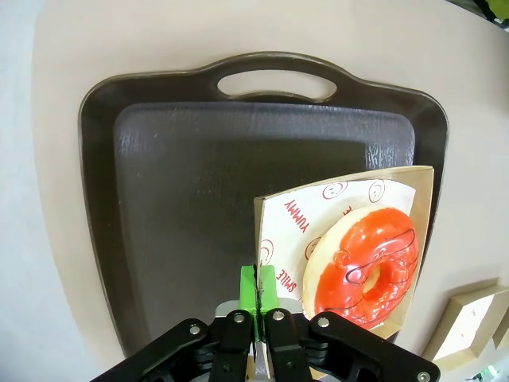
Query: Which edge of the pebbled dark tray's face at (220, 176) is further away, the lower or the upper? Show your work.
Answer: Normal (right, down, forward): [0.07, 0.28, -0.96]
Result: Lower
